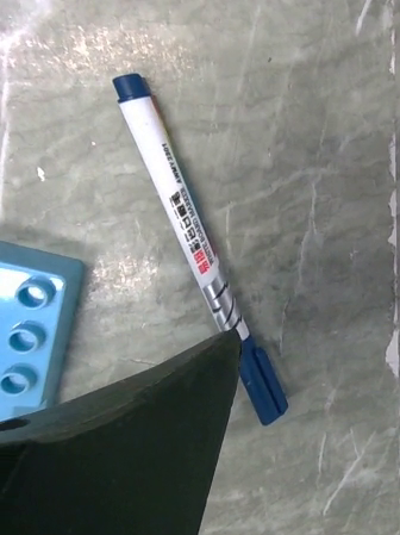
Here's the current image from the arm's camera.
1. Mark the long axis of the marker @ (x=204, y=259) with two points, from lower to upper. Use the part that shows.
(x=280, y=418) and (x=118, y=76)
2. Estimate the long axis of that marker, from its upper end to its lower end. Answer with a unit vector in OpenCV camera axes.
[0.40, 0.89, 0.20]
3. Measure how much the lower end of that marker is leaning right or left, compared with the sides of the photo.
right by 25 deg
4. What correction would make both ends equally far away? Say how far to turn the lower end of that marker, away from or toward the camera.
turn it toward the camera by 12 deg
